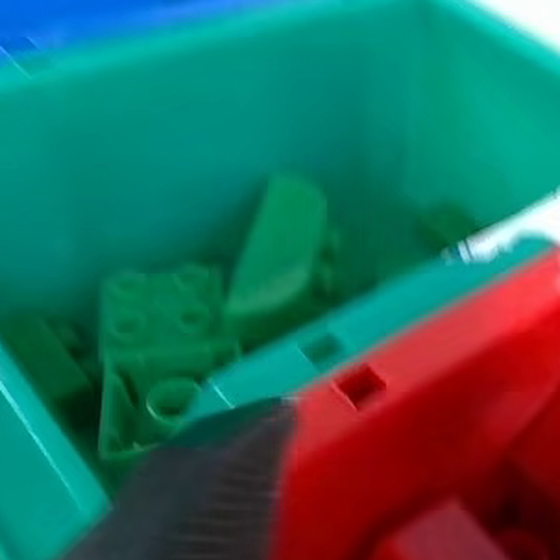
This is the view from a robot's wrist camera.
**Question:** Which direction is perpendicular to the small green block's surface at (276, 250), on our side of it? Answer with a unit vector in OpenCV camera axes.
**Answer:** [-0.10, -0.71, -0.70]

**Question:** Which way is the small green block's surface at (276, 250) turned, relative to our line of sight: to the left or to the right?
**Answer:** To the left

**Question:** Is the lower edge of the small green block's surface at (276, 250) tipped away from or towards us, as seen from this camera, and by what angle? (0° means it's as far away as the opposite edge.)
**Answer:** Towards us by 48 degrees

